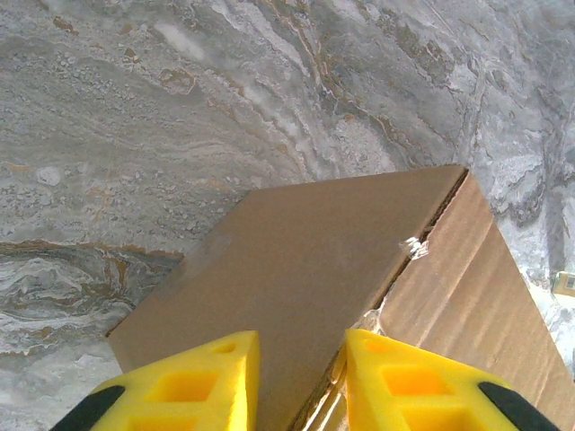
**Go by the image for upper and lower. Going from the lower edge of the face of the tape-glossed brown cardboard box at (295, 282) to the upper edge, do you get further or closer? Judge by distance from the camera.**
further

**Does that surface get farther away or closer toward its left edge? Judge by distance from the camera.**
farther away

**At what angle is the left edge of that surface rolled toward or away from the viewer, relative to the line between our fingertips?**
34° away

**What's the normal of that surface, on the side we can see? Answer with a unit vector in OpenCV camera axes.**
x=-0.57, y=-0.74, z=-0.36

